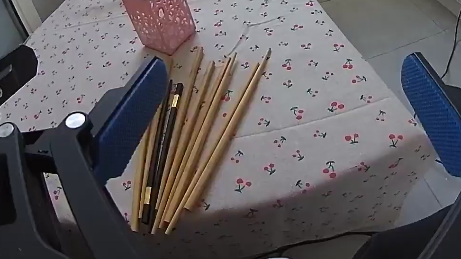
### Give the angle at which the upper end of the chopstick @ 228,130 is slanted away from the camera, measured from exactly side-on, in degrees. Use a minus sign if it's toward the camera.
30

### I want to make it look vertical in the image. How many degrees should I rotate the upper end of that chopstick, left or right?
turn it left by 27°

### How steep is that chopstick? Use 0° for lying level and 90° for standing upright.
2°

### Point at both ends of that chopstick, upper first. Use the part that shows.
270,48 and 187,209

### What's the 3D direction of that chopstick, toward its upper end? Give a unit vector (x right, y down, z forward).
(0.40, -0.80, 0.45)

